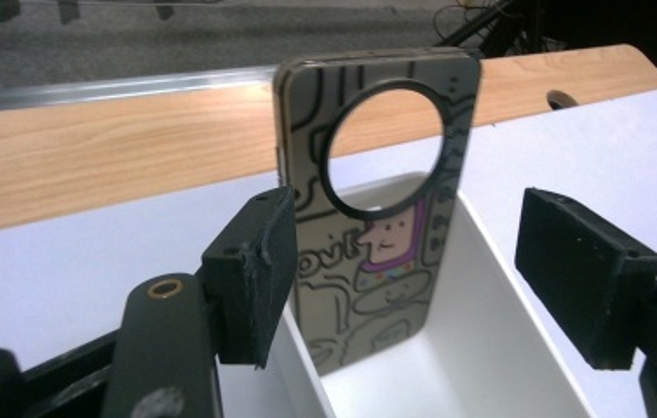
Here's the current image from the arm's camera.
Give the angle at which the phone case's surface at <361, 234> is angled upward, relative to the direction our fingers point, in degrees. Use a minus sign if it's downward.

-18

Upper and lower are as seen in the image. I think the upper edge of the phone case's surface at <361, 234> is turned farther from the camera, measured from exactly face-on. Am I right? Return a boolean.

False

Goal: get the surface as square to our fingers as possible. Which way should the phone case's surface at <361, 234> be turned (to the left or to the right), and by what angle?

Turn it 28° to the left

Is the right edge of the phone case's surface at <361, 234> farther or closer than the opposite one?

Farther

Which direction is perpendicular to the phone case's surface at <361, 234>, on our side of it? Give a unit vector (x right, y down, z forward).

[0.37, 0.53, -0.76]

